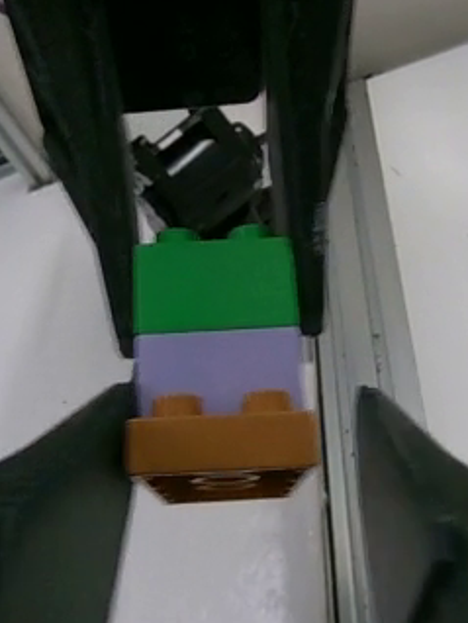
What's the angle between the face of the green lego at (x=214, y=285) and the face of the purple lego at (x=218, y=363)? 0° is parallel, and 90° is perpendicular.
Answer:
3°
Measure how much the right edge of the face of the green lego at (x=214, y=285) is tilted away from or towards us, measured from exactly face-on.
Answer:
Towards us by 2°
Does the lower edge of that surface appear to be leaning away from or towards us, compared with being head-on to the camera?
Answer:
Towards us
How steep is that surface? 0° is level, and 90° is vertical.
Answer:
31°
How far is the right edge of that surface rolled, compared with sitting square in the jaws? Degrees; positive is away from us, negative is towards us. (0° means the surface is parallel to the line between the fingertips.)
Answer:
2
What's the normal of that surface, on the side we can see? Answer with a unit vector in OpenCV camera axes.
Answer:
x=-0.02, y=-0.40, z=-0.92
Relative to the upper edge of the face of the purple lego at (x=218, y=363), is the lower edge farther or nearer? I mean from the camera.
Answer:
Nearer
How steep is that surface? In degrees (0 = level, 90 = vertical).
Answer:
31°
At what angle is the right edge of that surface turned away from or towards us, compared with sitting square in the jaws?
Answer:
Away from us by 4°
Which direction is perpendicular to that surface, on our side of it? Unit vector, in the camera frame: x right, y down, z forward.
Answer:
x=0.01, y=-0.43, z=-0.90
